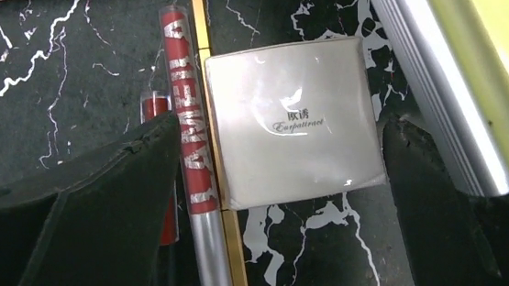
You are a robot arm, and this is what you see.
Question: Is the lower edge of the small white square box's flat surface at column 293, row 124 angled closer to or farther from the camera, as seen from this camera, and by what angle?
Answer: closer by 3°

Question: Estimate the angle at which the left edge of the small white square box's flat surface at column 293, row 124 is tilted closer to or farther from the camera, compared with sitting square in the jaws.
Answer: closer by 3°

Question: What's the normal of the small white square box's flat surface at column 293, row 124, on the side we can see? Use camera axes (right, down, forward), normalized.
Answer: (-0.02, 0.00, -1.00)

